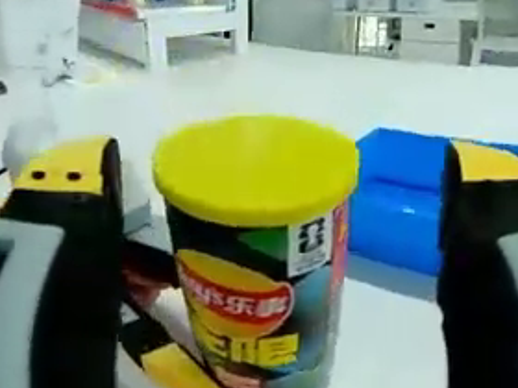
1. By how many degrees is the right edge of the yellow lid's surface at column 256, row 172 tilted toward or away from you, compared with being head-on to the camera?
Toward me by 2 degrees.
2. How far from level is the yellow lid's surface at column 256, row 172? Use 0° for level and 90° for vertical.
2 degrees.
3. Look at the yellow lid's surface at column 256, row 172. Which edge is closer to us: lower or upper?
The lower edge.
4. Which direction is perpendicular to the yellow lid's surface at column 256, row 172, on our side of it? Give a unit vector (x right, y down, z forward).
[-0.02, -0.82, -0.57]
